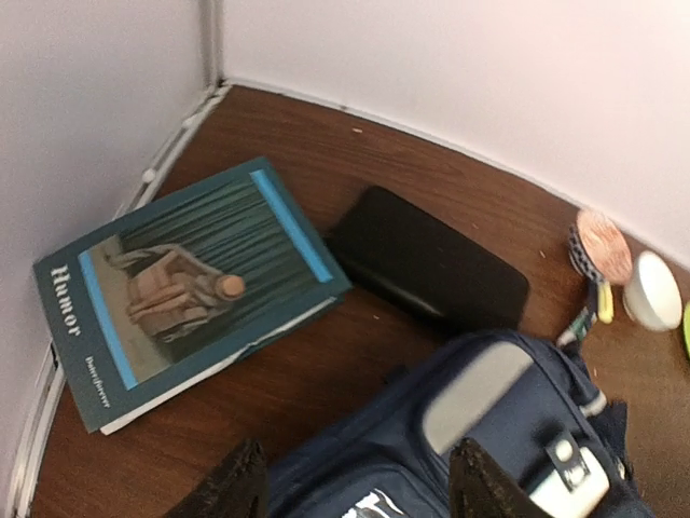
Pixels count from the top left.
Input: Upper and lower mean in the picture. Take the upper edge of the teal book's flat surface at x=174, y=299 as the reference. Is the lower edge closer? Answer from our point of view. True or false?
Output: True
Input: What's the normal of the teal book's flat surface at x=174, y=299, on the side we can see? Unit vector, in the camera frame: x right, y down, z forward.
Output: x=0.20, y=-0.43, z=-0.88
